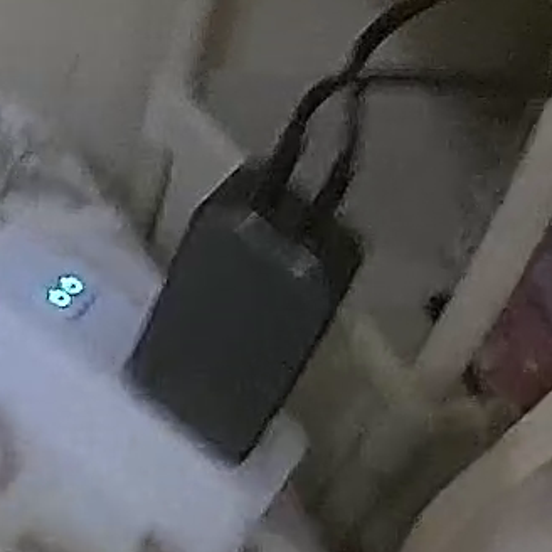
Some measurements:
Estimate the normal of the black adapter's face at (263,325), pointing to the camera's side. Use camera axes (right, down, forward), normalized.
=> (-0.25, 0.43, -0.87)
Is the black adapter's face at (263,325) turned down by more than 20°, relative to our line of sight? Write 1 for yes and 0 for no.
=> 1
